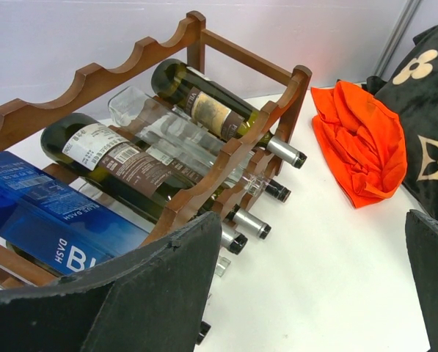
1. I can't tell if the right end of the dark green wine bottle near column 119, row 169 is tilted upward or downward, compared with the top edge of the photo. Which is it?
down
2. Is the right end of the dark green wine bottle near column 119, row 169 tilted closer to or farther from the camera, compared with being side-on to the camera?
closer
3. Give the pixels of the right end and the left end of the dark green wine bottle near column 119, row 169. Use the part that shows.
column 176, row 207 and column 50, row 123
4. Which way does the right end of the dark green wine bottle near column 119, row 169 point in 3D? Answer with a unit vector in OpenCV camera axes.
[0.80, 0.56, -0.21]
